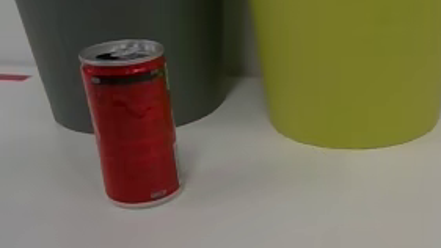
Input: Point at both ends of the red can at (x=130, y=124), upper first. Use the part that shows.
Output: (x=113, y=41) and (x=147, y=206)
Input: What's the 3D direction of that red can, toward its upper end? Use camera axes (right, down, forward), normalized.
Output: x=-0.12, y=-0.91, z=-0.39
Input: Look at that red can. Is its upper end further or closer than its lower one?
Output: closer
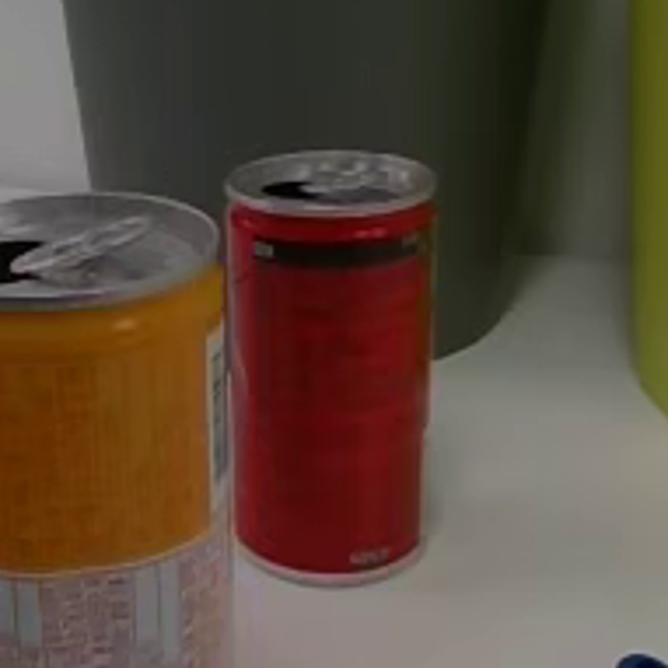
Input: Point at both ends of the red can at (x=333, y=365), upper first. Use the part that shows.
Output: (x=333, y=151) and (x=333, y=582)
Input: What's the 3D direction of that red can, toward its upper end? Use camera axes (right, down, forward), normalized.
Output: x=0.00, y=-0.92, z=-0.38
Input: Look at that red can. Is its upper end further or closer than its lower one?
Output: closer
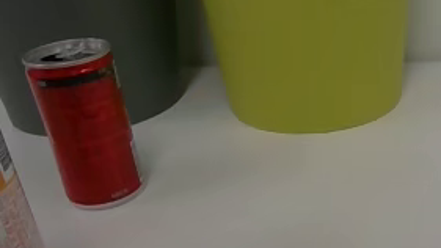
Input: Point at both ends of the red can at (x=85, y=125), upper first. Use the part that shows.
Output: (x=55, y=42) and (x=115, y=204)
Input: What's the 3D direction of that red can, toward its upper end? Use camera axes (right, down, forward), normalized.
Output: x=-0.20, y=-0.88, z=-0.42
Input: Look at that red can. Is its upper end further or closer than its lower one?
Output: closer
